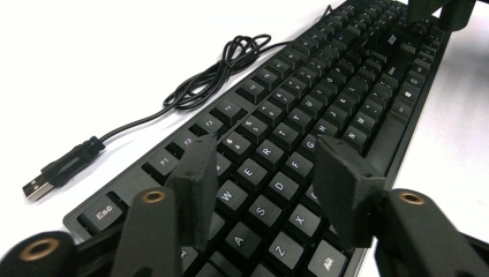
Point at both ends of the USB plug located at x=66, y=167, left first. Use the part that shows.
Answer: x=26, y=197 and x=100, y=140
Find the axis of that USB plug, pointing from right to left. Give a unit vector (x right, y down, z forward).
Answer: x=-0.61, y=0.66, z=-0.44
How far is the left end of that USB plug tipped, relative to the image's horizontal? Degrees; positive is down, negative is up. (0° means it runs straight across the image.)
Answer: 38
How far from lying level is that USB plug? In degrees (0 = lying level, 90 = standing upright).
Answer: 7°.
